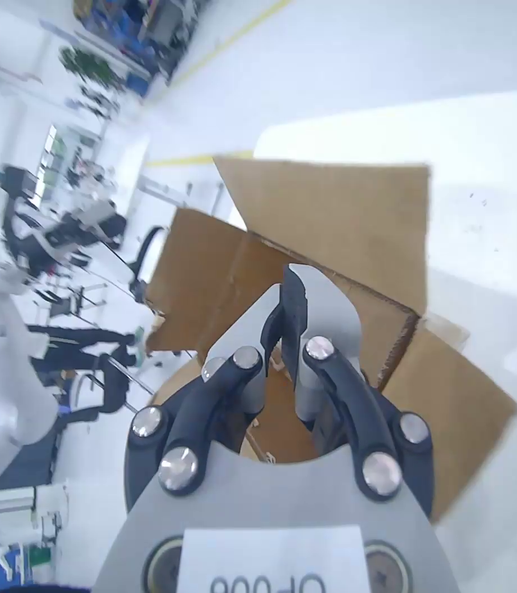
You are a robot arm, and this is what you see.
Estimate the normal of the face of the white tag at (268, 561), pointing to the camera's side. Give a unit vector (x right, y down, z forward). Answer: (-0.02, -0.84, -0.54)
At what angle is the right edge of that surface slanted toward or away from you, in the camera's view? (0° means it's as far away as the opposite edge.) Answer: 0°
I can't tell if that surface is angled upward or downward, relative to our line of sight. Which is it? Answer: up
